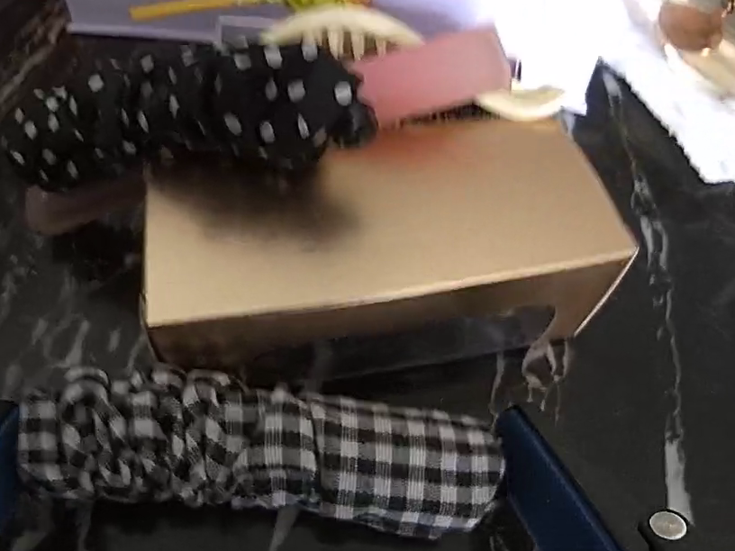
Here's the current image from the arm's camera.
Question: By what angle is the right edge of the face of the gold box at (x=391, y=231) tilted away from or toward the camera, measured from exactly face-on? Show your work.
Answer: Normal (right, down, forward): [0.09, -0.56, -0.82]
Result: away by 8°

